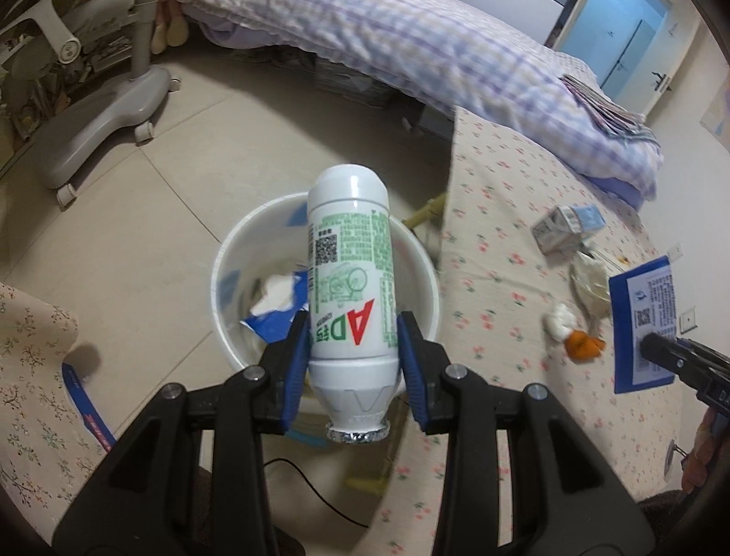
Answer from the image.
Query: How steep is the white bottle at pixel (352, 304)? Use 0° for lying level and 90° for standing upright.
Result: 12°
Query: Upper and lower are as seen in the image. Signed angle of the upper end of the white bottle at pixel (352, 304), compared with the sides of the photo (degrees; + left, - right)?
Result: 2
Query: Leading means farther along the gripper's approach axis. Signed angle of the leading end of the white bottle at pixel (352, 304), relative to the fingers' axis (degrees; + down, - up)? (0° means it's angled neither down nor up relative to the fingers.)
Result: -57
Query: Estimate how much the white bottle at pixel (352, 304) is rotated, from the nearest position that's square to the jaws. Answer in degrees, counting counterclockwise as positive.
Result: 2
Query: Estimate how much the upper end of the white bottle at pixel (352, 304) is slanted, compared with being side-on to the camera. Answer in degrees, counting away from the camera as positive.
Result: 8
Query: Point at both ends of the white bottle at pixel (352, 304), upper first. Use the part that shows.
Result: (347, 164) and (356, 442)
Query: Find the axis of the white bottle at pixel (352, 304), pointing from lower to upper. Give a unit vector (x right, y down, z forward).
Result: (-0.04, -0.98, 0.20)
